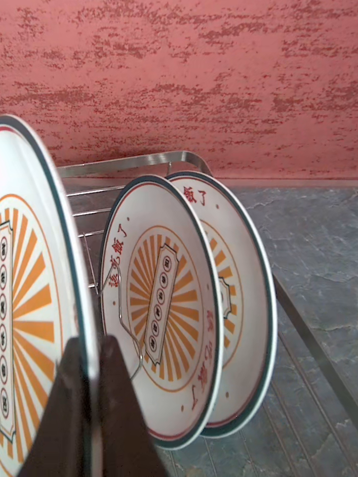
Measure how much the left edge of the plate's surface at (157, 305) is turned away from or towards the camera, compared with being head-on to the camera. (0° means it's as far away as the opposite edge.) 59 degrees away.
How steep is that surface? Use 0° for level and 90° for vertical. 73 degrees.
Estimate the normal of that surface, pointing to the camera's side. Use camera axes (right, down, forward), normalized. x=-0.82, y=-0.01, z=-0.57
